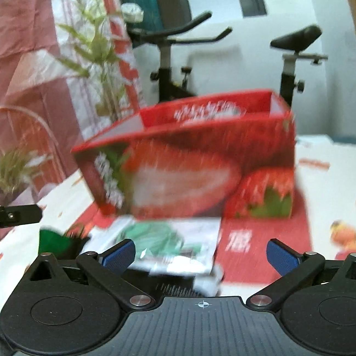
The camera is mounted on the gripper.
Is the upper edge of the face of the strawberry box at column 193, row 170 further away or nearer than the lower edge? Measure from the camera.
nearer

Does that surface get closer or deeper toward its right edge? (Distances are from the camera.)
closer

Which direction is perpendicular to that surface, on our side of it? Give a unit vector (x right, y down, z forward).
x=-0.33, y=0.52, z=-0.79

